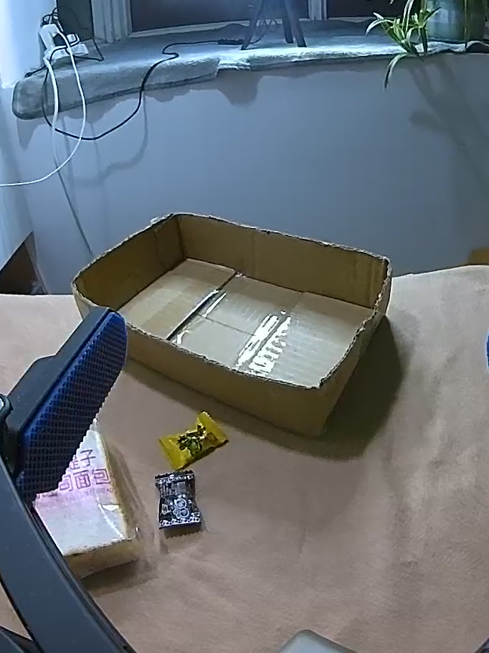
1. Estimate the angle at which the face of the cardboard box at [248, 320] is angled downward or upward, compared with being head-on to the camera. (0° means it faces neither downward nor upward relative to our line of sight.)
47 deg upward
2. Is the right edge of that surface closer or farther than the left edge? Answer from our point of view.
closer
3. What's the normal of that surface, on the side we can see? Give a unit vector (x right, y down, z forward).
(-0.11, -0.72, -0.68)
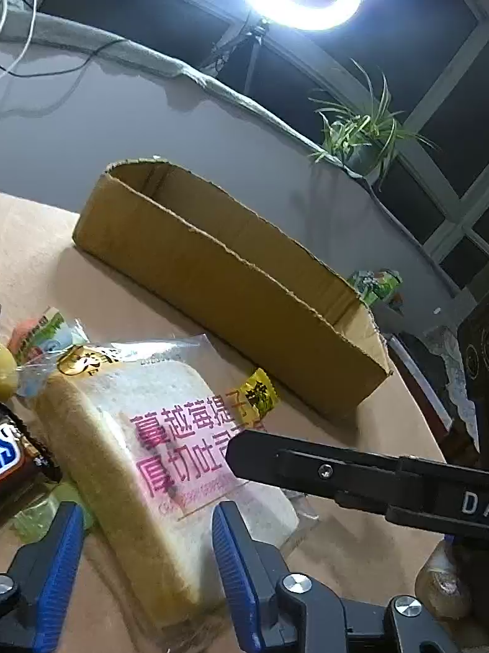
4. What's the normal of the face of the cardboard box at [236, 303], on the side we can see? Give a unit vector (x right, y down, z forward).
(-0.21, 0.53, -0.82)
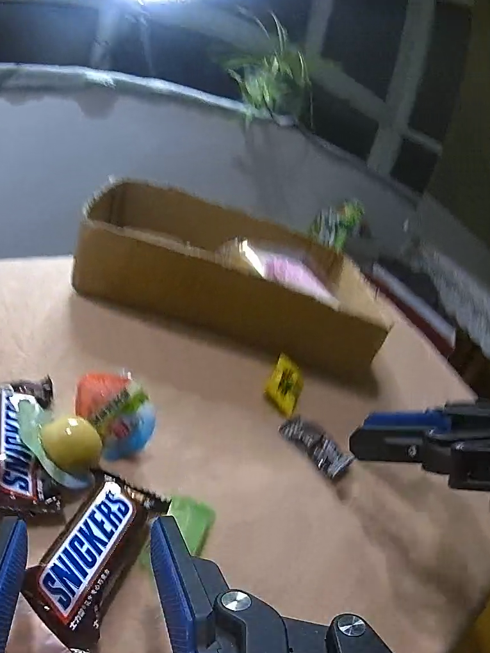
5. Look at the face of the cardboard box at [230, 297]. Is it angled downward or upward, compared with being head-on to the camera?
downward
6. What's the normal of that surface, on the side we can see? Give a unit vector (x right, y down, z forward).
(-0.01, 0.64, -0.77)
